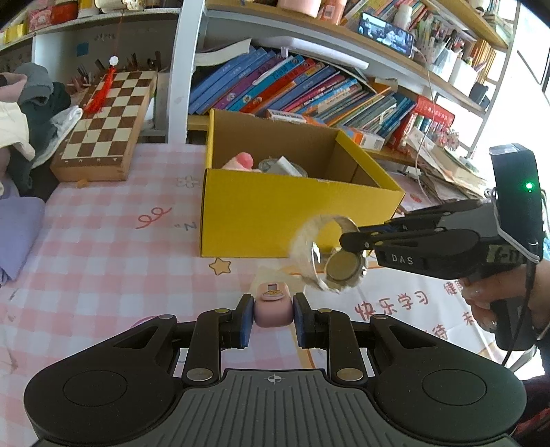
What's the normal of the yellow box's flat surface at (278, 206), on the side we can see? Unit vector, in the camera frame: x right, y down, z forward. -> x=0.19, y=0.66, z=-0.73
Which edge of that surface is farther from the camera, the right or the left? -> right
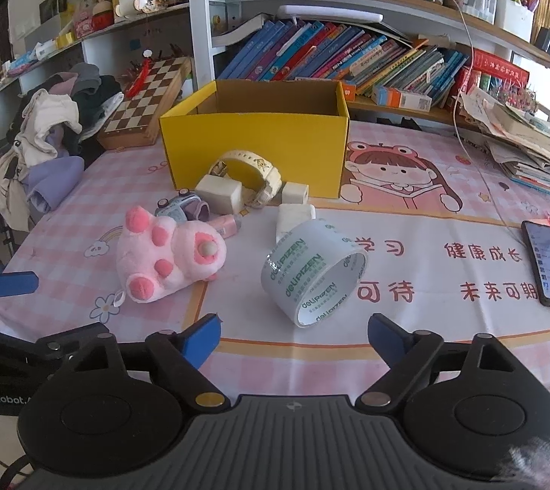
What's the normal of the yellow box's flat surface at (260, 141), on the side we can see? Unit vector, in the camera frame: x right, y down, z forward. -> x=-0.15, y=0.72, z=-0.68
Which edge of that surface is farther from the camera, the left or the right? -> left
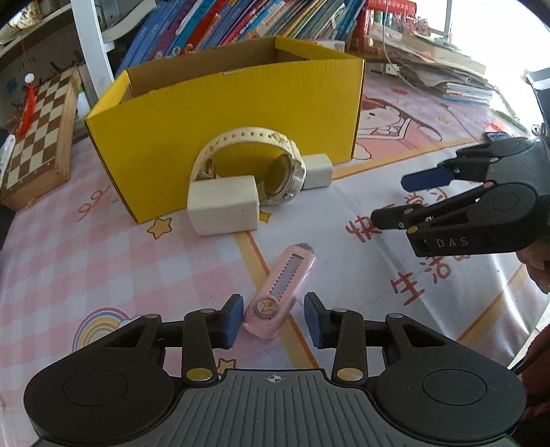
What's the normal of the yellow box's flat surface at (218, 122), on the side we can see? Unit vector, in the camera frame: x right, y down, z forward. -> x=0.36, y=0.70, z=-0.62
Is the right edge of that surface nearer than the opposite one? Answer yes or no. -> no
